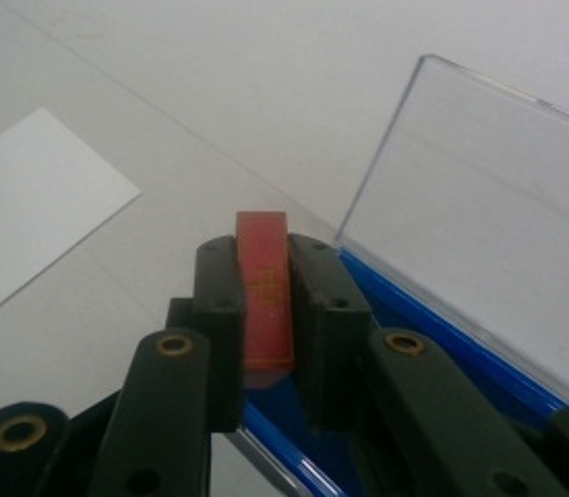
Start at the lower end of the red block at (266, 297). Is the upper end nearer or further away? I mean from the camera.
Further away.

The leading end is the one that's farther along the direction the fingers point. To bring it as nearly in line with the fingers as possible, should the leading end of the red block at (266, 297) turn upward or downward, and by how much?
Turn it down by 46 degrees.

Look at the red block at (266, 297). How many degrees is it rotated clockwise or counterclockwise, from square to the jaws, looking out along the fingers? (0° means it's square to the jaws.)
CCW by 3 degrees.

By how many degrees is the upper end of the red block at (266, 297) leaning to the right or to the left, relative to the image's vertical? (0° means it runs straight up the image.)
Left by 5 degrees.

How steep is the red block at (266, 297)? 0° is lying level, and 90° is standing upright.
5 degrees.

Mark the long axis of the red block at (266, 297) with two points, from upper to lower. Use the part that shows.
(259, 211) and (274, 388)

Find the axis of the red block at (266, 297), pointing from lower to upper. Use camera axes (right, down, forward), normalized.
[-0.09, -0.90, 0.43]

